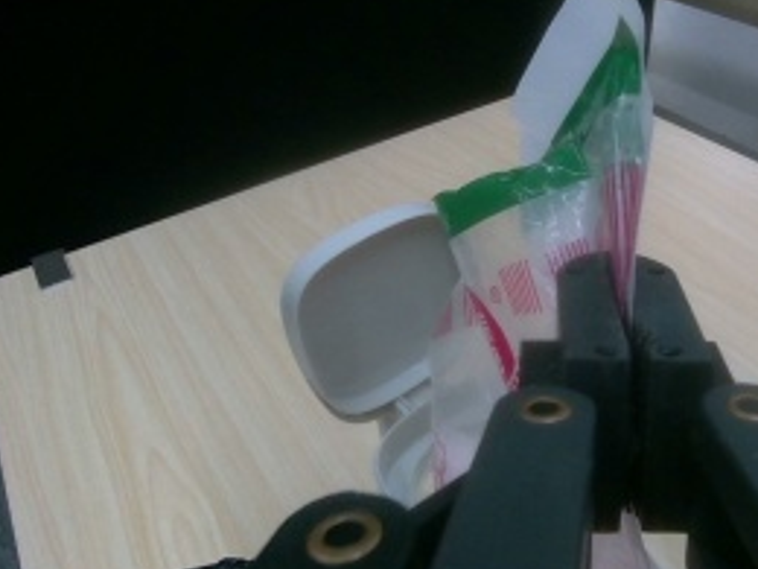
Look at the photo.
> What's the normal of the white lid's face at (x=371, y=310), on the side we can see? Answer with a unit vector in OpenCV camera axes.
(0.56, 0.47, -0.68)
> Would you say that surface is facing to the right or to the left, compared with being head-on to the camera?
right
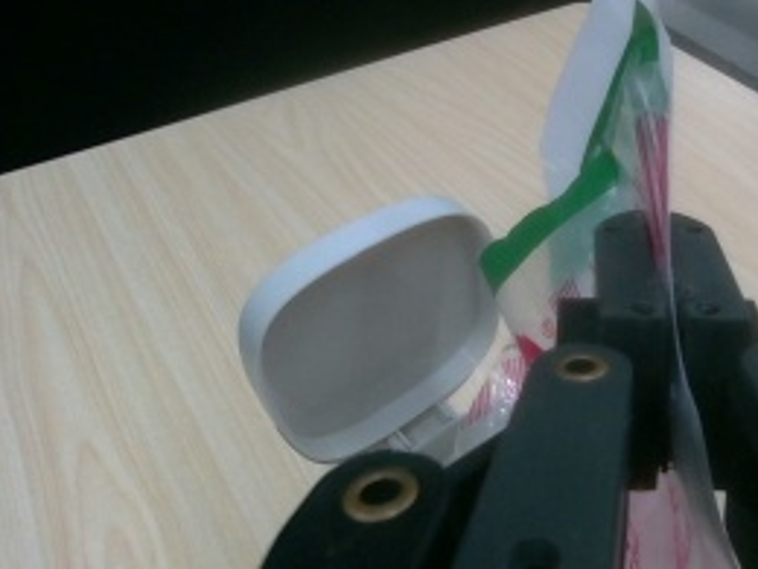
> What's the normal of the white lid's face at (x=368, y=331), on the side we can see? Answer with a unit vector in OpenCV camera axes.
(0.56, 0.57, -0.60)
